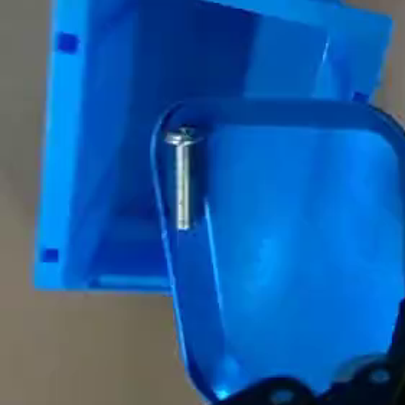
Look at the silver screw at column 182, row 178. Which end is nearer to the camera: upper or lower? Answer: the upper end
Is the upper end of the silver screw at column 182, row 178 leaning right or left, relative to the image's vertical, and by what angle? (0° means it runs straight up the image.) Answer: 1° left
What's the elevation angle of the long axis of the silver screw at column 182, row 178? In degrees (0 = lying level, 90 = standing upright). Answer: 7°
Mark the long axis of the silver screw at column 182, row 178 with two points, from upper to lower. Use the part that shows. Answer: column 181, row 127 and column 183, row 230
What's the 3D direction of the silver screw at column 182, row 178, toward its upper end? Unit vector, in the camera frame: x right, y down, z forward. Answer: x=-0.03, y=-0.91, z=-0.42
